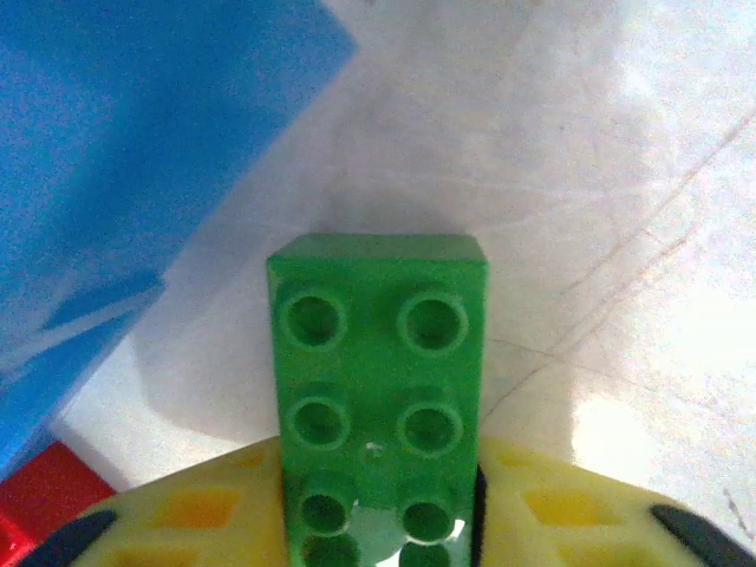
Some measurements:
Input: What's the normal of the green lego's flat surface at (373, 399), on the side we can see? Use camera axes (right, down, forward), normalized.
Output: [-0.03, 0.27, -0.96]
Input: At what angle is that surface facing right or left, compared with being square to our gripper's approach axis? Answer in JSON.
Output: {"direction": "left", "degrees": 2}
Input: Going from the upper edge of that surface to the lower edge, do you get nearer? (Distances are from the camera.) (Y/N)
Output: N
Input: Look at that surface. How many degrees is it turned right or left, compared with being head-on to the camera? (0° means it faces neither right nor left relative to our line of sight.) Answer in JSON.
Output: {"direction": "left", "degrees": 3}
